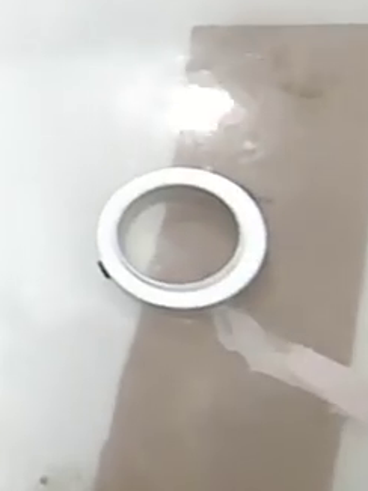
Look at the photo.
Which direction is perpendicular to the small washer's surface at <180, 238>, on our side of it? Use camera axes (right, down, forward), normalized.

x=-0.05, y=-0.26, z=-0.96

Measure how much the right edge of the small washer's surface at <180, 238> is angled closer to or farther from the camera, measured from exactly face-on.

3 degrees closer.

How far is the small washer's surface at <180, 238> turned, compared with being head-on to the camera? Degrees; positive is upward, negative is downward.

16

